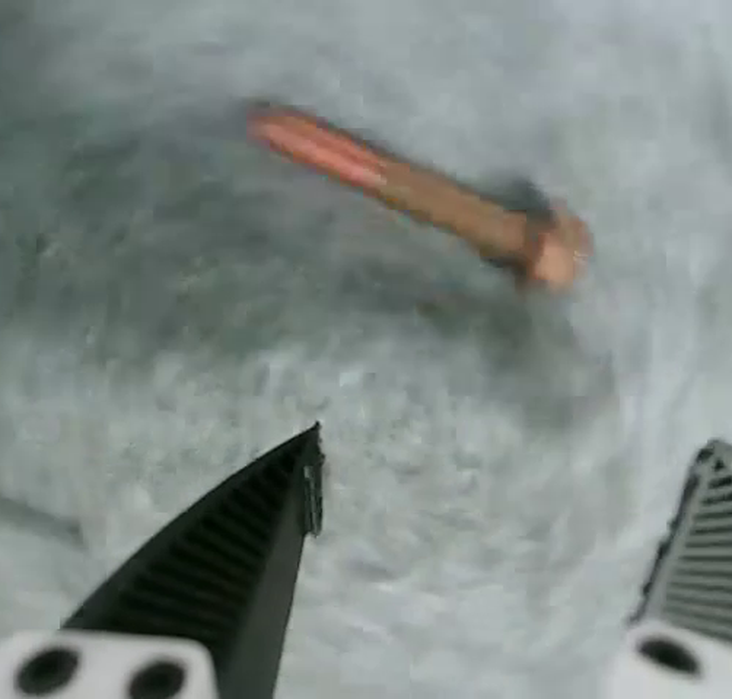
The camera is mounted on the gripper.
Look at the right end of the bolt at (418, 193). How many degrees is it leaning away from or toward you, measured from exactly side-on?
Away by 1°.
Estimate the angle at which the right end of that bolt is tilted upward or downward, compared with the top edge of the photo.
Down by 25°.
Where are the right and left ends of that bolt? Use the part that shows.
(582, 271) and (253, 114)
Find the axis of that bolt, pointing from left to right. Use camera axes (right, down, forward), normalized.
x=0.91, y=0.42, z=0.05
